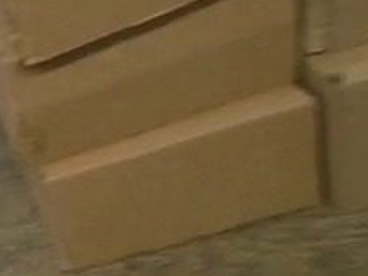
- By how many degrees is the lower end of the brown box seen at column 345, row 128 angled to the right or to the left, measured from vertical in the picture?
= 4 deg to the right.
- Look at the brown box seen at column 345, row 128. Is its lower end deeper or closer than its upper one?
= Deeper.
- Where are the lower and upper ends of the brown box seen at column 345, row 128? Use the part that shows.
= column 350, row 209 and column 339, row 49
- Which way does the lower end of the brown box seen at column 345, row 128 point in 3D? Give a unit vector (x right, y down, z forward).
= [0.14, 0.75, 0.65]
